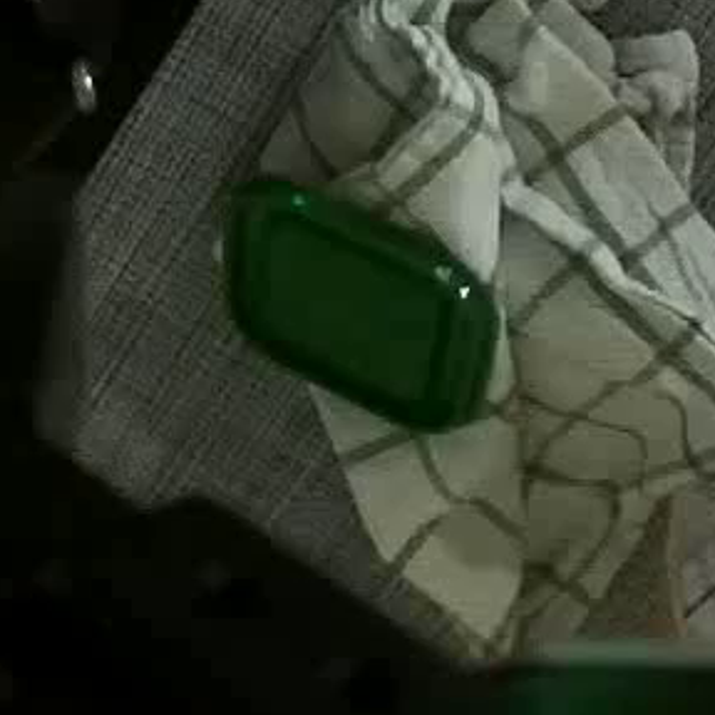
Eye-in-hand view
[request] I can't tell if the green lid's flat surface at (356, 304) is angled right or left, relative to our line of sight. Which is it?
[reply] left
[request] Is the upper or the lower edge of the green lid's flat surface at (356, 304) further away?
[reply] lower
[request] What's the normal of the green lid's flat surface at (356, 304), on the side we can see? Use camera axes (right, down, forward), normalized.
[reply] x=-0.46, y=0.69, z=-0.56
